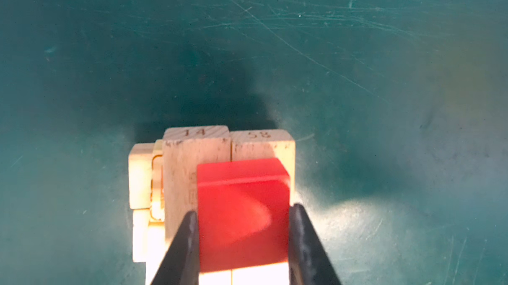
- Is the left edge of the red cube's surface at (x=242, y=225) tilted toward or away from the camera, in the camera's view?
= toward the camera
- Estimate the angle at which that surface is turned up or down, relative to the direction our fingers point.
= 27° up
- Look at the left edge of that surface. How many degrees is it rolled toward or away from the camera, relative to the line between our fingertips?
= 6° toward the camera
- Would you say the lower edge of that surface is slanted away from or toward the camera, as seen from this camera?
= away from the camera
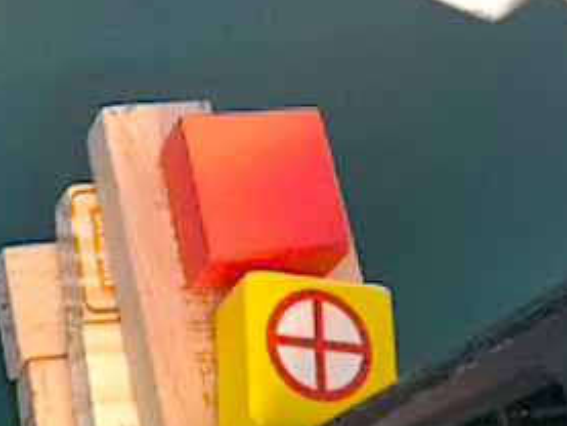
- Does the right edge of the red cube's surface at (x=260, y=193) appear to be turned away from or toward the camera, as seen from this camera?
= away from the camera
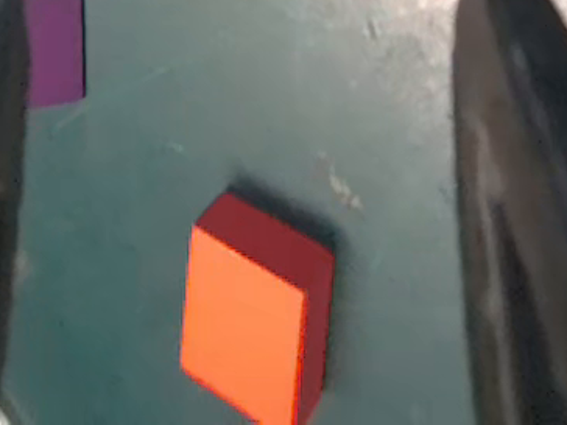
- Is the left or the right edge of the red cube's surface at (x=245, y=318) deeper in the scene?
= the left edge
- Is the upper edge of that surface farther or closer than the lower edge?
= closer
